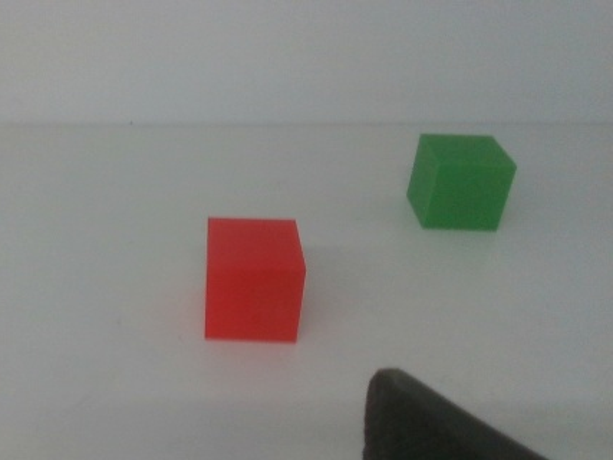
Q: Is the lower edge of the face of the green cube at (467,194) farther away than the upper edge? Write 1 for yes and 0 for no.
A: 1
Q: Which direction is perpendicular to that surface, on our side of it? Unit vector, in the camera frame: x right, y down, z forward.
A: (0.01, 0.46, -0.89)
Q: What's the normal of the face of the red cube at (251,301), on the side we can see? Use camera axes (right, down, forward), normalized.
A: (0.12, 0.54, -0.83)
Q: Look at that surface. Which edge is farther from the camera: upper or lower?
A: lower
